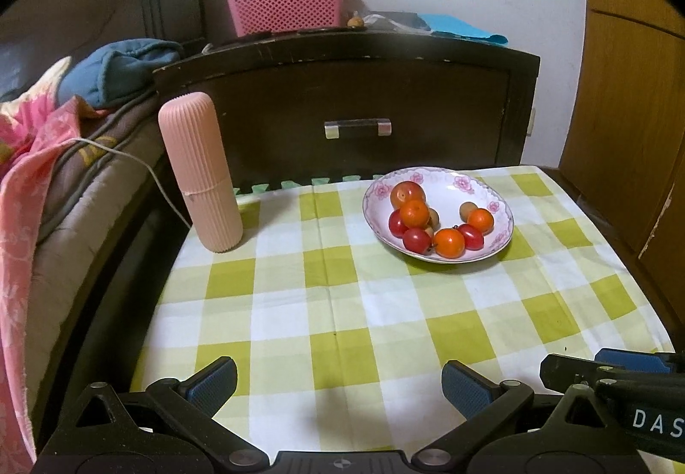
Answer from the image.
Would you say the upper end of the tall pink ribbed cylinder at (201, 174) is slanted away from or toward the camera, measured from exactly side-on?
Toward
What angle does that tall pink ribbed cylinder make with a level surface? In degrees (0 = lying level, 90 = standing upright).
88°
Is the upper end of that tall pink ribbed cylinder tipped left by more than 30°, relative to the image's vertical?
Nope
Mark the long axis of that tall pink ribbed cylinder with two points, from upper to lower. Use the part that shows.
(178, 96) and (228, 251)
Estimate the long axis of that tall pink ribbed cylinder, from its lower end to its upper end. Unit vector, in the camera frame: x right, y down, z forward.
(-0.04, -0.75, -0.66)
